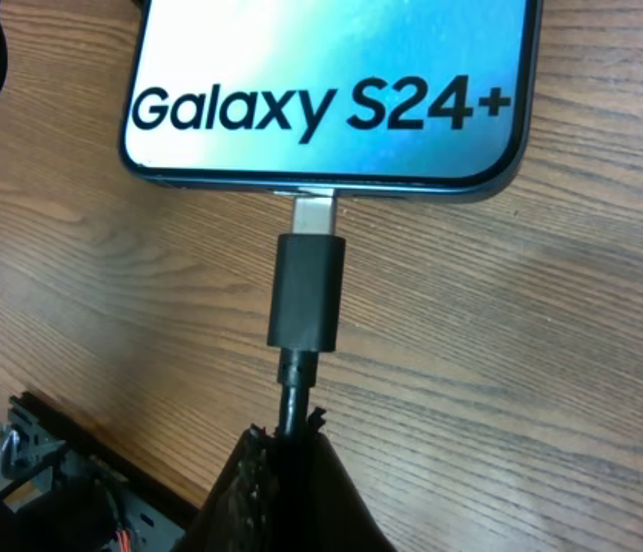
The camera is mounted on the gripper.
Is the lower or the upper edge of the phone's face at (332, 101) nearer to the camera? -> lower
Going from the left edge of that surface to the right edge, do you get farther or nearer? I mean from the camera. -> nearer
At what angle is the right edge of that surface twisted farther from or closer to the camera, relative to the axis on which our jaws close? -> closer by 21 degrees
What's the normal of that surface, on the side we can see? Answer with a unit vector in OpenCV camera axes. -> [-0.32, -0.10, -0.94]
